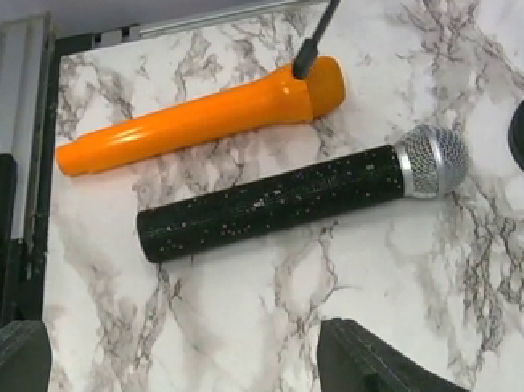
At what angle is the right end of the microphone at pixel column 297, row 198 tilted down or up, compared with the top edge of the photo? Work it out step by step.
Ends: right column 467, row 153; left column 139, row 240
Result: up by 15 degrees
